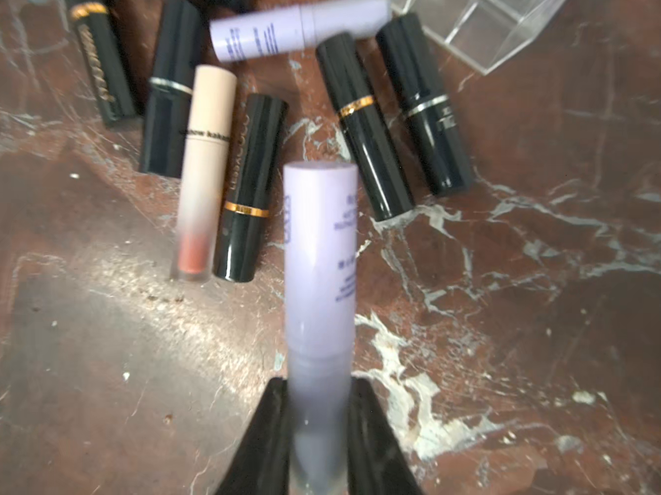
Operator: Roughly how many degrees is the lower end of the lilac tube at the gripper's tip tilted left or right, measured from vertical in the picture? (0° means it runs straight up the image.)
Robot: Left by 1 deg.
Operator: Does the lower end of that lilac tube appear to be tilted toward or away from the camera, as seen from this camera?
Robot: Away.
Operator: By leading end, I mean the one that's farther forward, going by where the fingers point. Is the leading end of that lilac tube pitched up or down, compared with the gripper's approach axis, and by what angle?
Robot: Up by 74 deg.
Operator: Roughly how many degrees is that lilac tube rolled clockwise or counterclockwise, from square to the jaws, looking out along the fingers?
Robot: Clockwise by 1 deg.
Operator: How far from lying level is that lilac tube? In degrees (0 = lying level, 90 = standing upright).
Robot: 10 deg.
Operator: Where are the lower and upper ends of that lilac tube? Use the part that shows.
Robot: (317,494) and (323,162)
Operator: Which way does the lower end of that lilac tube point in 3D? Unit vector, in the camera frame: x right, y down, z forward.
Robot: [-0.03, 0.95, 0.30]
